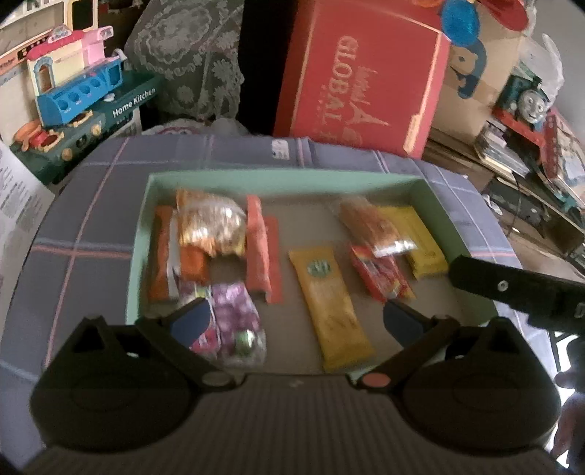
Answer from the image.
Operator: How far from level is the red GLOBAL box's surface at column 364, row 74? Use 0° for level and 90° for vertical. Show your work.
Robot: Normal (right, down, forward): x=-0.03, y=0.54, z=-0.84
Up: x=0.16, y=-0.60, z=-0.78
Result: 71 degrees
